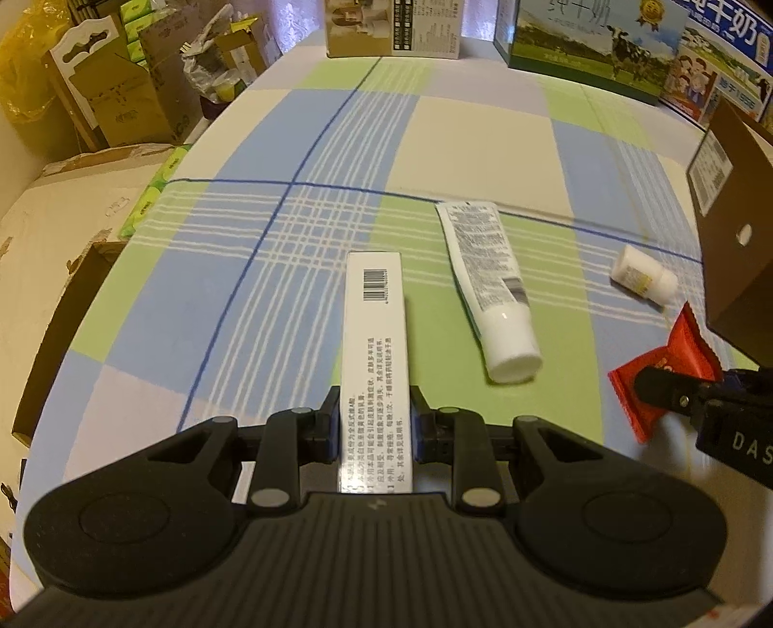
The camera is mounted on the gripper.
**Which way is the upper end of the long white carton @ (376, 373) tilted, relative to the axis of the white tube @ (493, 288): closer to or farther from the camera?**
Closer

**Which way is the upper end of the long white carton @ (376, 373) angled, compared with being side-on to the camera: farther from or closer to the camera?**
Farther

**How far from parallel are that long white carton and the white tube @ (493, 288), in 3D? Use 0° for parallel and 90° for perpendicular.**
13°

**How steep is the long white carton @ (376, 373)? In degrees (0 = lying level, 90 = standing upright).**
1°

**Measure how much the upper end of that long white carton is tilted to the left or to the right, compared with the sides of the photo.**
0°

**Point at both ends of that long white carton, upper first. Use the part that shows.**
(377, 251) and (376, 494)

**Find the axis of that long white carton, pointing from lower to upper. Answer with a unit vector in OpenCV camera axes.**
(-0.01, -0.86, 0.51)

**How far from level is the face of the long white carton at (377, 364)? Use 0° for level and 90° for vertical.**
1°

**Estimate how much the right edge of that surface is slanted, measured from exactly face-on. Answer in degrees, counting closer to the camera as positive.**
0

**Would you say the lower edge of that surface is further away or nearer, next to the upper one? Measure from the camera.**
Nearer

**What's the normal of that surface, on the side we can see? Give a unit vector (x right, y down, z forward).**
(0.02, -0.51, -0.86)

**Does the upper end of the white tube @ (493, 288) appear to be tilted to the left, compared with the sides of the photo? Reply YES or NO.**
YES

